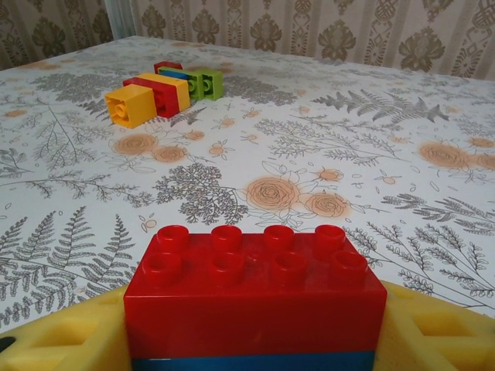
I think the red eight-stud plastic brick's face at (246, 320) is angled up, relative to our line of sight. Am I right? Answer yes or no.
no
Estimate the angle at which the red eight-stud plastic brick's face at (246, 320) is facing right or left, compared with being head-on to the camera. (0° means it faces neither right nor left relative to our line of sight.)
5° right
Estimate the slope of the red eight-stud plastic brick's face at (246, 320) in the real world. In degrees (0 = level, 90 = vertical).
70°
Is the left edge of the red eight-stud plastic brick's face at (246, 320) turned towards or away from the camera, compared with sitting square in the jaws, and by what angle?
4° towards
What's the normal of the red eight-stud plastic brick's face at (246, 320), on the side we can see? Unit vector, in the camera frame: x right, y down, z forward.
x=0.06, y=0.30, z=-0.95
